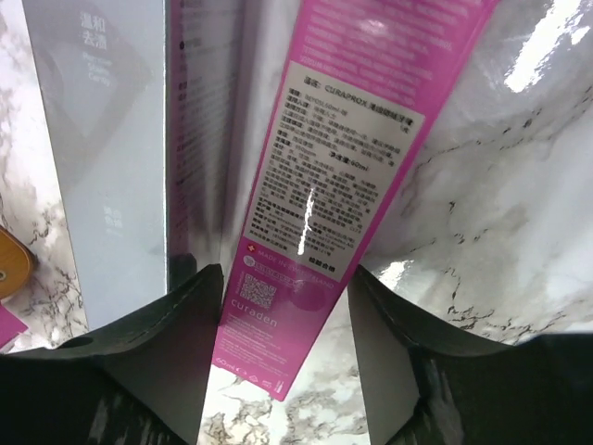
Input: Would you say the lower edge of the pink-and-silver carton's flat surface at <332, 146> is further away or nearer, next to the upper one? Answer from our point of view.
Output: Further away
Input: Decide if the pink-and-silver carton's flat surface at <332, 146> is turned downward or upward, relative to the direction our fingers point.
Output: Up
